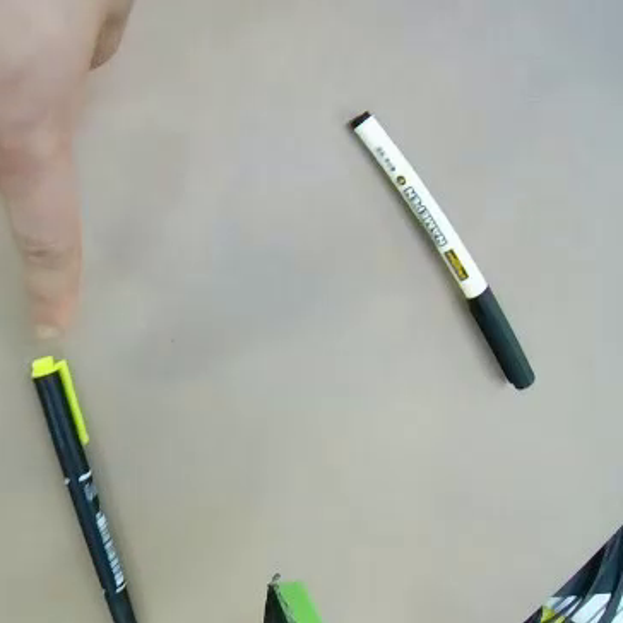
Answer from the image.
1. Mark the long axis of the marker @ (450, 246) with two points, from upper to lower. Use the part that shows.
(359, 114) and (525, 387)
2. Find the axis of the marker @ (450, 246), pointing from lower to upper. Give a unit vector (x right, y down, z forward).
x=-0.56, y=-0.81, z=-0.19
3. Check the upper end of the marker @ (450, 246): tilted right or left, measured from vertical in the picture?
left
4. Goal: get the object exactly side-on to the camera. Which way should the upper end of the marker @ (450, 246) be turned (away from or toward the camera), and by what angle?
turn it away from the camera by 14 deg
